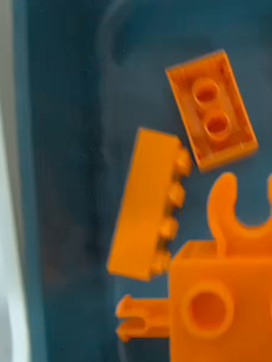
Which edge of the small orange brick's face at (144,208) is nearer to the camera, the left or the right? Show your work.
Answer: Normal (right, down, forward): (-0.17, -0.13, -0.98)
Result: The right edge.
